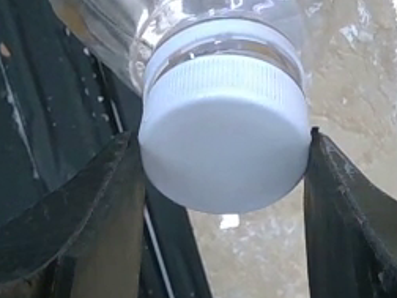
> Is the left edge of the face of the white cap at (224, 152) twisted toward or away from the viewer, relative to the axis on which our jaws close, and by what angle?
0°
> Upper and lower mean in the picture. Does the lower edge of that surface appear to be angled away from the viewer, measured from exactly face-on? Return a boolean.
True
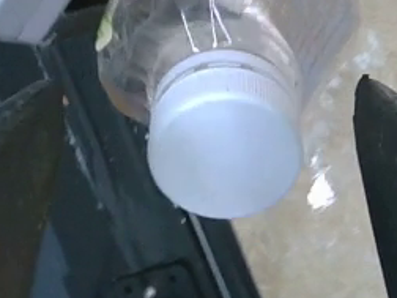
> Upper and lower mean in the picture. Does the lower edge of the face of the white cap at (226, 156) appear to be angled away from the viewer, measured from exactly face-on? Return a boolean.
True
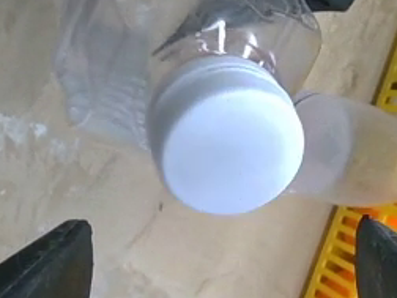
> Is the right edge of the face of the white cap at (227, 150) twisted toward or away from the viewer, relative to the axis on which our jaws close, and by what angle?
Away from the viewer by 10°
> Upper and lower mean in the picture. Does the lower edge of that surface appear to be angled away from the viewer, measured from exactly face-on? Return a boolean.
True
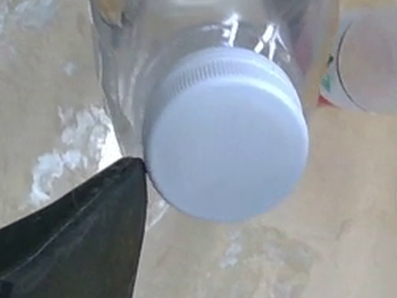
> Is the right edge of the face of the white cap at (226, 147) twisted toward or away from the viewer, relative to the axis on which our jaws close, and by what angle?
Away from the viewer by 6°
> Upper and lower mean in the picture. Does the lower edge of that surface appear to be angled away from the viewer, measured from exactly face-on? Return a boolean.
True
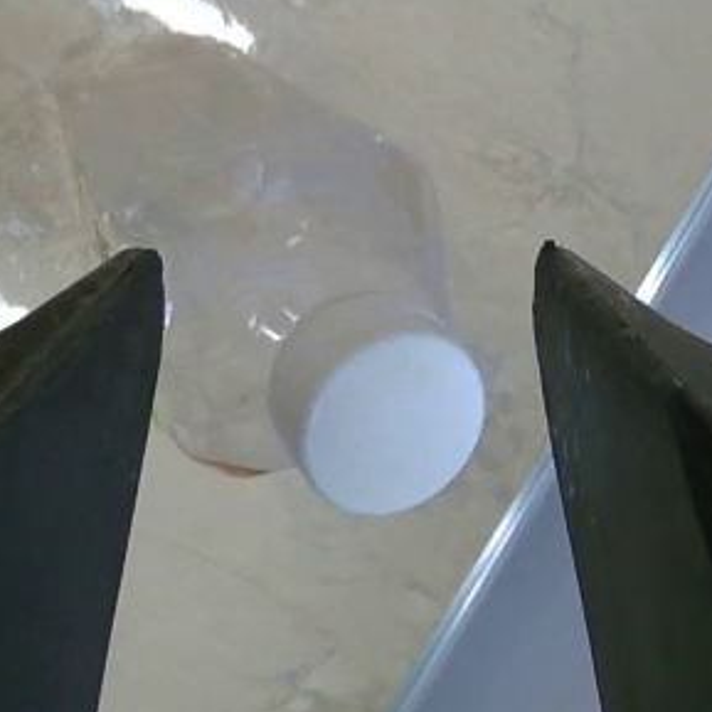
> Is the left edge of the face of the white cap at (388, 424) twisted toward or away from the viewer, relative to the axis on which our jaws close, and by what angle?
Toward the viewer by 20°
